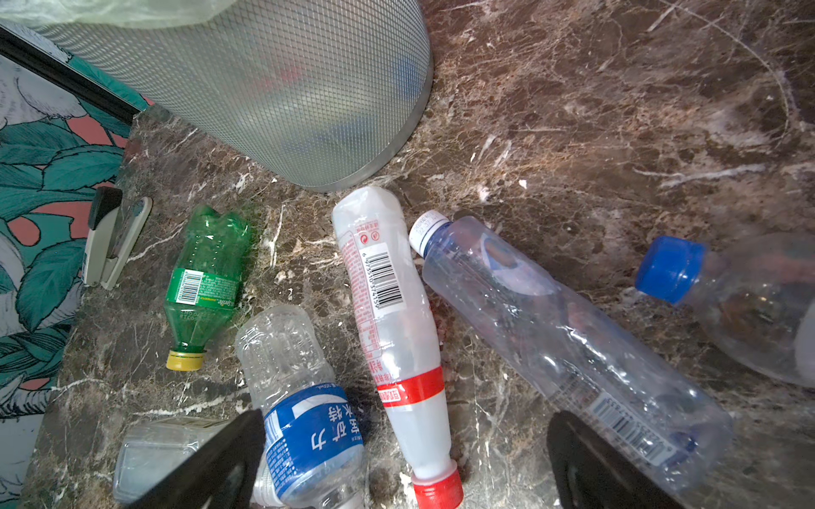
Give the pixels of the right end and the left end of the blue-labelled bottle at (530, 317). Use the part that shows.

(710, 471) and (416, 220)

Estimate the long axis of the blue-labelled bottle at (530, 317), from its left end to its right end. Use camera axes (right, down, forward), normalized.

[0.65, 0.58, -0.49]

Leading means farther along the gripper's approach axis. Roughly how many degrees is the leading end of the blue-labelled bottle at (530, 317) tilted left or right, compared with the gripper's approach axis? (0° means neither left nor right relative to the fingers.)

42° left

